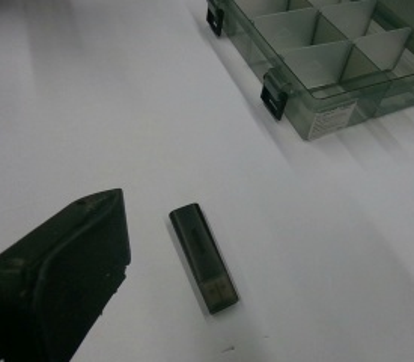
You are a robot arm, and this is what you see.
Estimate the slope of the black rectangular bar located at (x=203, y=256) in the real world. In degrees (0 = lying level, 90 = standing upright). 2 degrees
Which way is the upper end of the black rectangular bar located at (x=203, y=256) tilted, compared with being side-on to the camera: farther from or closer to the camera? Farther
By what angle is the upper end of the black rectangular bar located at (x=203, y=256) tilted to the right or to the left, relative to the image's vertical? Left by 22 degrees
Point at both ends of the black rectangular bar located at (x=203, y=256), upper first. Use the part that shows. (x=183, y=206) and (x=224, y=308)
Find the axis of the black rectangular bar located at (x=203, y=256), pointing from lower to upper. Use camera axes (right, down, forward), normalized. x=-0.35, y=-0.78, z=0.52
